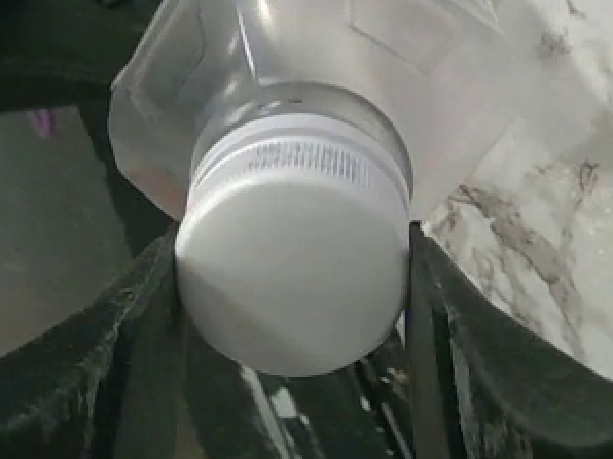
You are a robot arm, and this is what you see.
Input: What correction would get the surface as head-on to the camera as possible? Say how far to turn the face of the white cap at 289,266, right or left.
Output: Turn it 2° right
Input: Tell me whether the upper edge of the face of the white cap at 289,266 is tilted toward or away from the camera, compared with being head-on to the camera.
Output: Toward
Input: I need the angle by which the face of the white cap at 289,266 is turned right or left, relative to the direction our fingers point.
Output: 1° right
